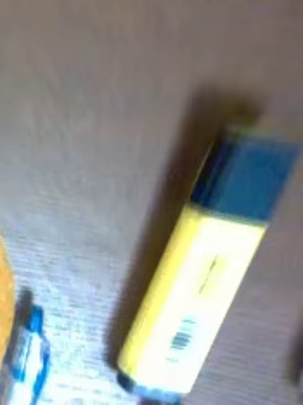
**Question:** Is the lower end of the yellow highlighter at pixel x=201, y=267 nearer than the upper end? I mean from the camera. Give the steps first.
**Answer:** Ends: lower x=143, y=399; upper x=260, y=133
Axis, upper to lower (right, down, forward): [-0.34, 0.90, 0.27]
Result: no

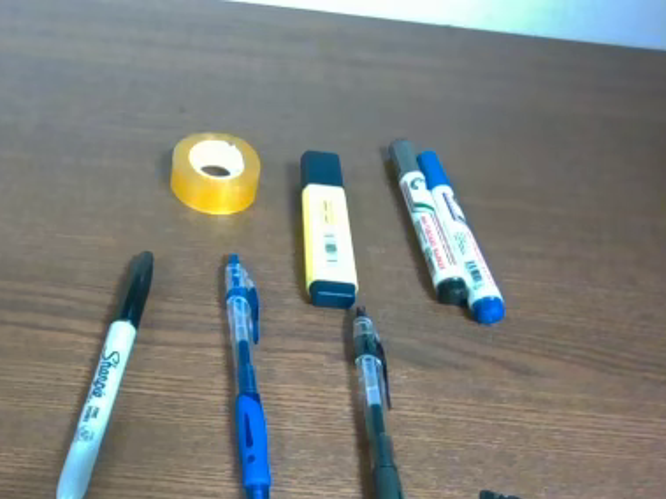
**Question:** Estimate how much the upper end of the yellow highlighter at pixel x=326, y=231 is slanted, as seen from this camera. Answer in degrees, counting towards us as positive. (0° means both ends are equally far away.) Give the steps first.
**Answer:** Ends: upper x=317, y=150; lower x=334, y=309
Axis, lower to upper (right, down, forward): [-0.09, -0.71, 0.70]
Result: -48

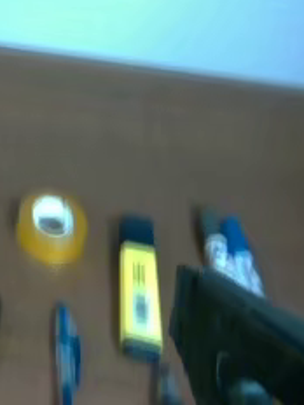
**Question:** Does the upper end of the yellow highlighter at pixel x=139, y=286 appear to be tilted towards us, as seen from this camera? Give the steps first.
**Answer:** Ends: upper x=135, y=217; lower x=143, y=360
Axis, lower to upper (right, down, forward): [-0.03, -0.71, 0.70]
Result: no

